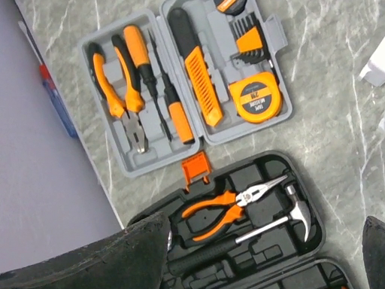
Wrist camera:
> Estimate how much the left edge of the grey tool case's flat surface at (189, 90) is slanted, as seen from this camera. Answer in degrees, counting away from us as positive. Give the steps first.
Normal (right, down, forward): [-0.42, -0.03, -0.91]
Result: 25
